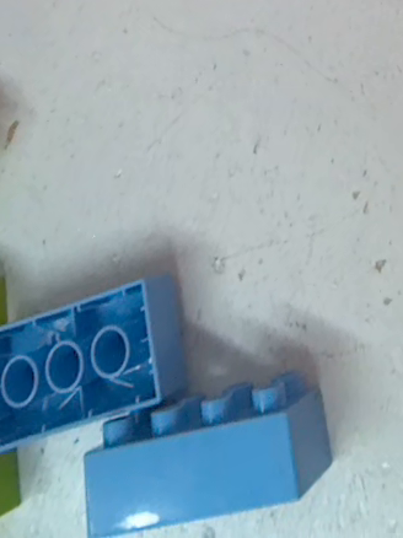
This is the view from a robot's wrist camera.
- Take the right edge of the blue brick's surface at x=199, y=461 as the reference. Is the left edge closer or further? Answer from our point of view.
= further
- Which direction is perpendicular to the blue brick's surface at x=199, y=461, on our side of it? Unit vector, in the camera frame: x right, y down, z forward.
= x=-0.43, y=0.07, z=-0.90
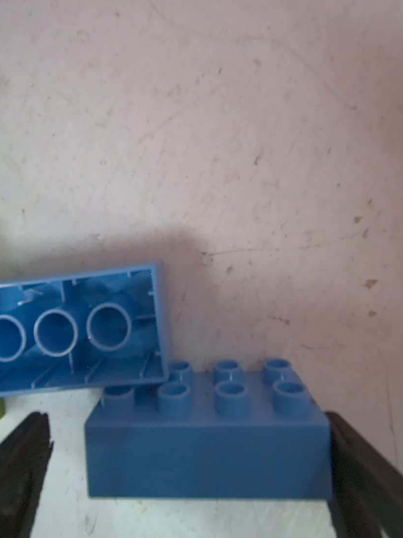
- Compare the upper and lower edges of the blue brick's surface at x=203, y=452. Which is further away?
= the lower edge
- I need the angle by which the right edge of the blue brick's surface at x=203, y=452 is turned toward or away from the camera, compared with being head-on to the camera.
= 2 deg toward the camera
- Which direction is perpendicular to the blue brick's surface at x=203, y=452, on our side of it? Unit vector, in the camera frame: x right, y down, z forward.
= x=-0.02, y=0.11, z=-0.99
